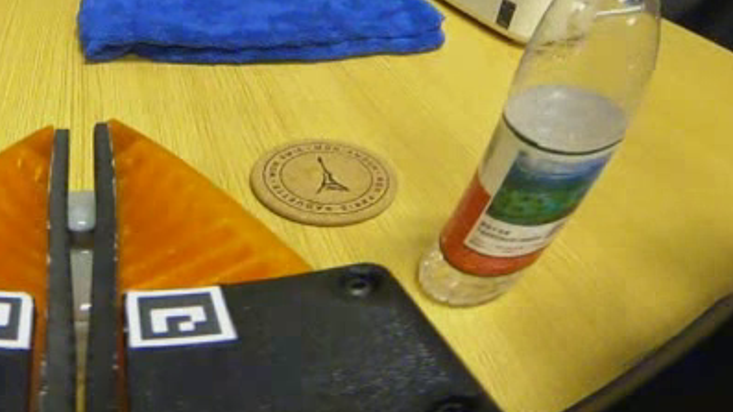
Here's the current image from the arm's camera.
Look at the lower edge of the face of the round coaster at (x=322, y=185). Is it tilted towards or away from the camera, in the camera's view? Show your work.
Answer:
Normal (right, down, forward): x=0.22, y=-0.72, z=-0.65
Result: towards
